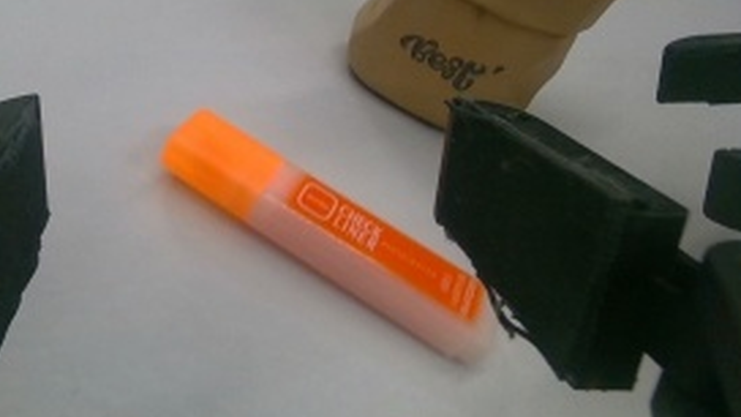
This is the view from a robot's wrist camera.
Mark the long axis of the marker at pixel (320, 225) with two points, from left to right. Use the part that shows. (176, 127) and (490, 340)
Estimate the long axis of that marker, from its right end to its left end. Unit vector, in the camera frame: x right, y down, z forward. (-0.83, -0.55, -0.06)
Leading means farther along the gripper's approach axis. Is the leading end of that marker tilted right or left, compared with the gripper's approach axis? Left
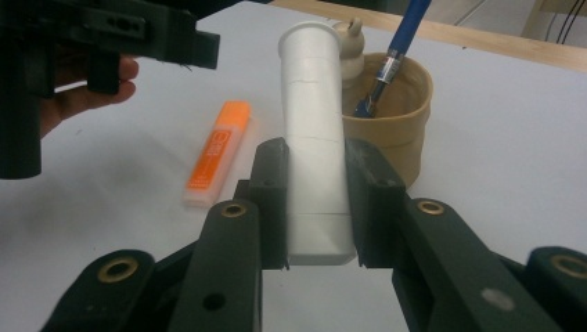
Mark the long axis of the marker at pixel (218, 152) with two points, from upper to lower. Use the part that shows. (241, 99) and (195, 207)
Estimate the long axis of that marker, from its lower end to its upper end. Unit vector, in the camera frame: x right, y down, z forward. (0.15, -0.75, 0.64)
